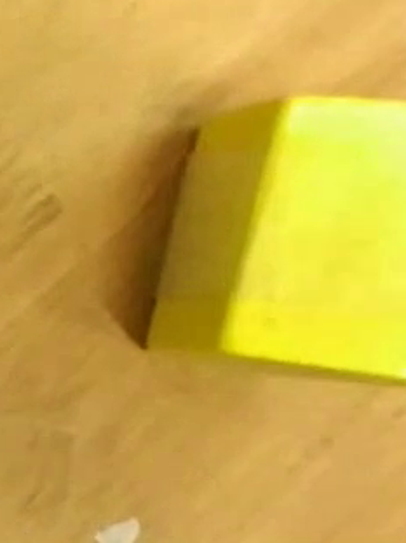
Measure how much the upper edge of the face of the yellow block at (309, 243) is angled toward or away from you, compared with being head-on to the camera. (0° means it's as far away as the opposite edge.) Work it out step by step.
Normal (right, down, forward): x=0.27, y=-0.11, z=-0.96
Result: Away from me by 7 degrees.
